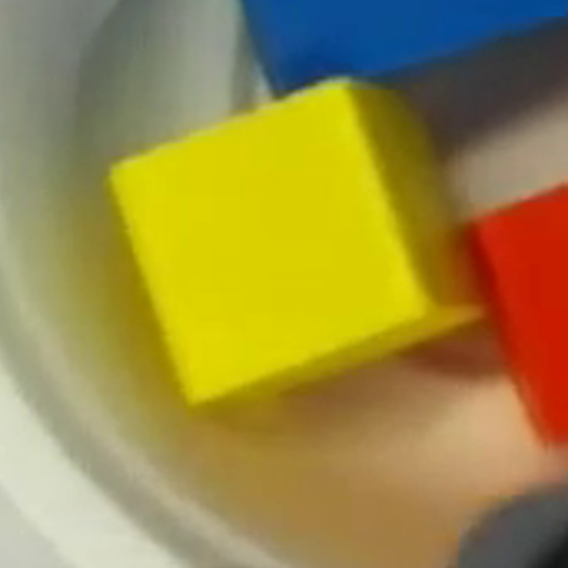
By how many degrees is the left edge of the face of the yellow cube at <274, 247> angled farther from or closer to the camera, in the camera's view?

farther by 13 deg

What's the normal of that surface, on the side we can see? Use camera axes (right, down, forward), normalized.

(-0.22, -0.04, -0.97)

